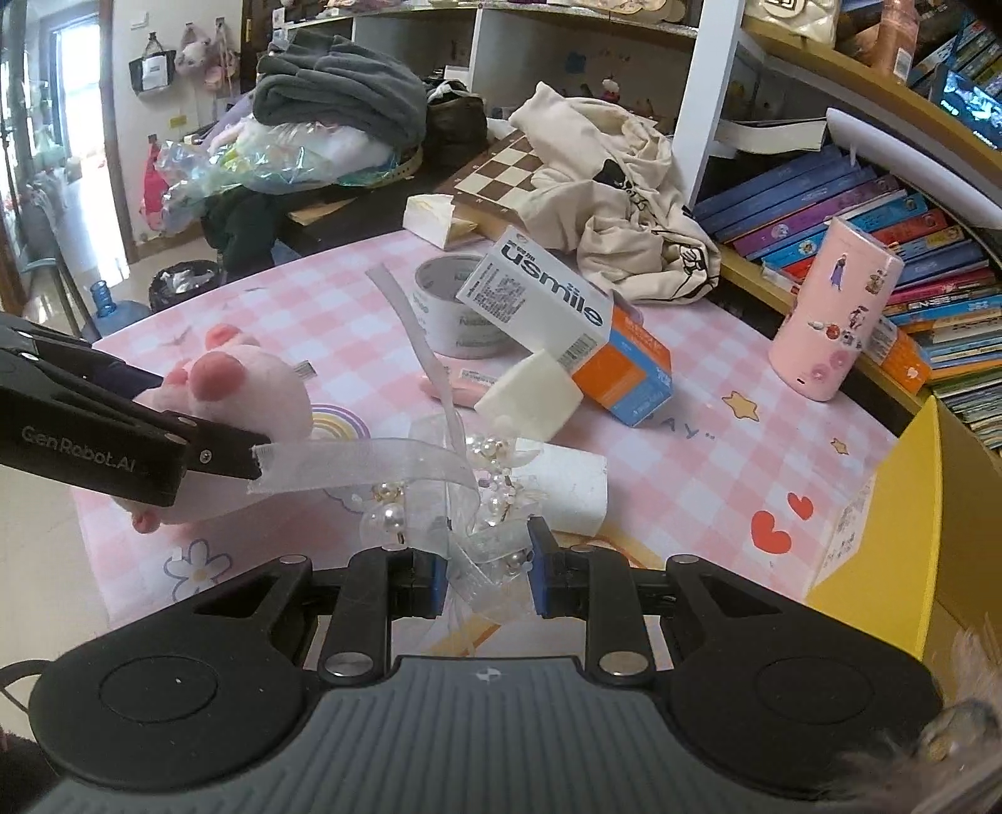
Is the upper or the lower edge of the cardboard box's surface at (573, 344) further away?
The lower edge
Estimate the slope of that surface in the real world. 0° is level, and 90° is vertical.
87 deg
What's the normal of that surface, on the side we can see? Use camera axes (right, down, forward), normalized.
(-0.24, 0.59, -0.77)
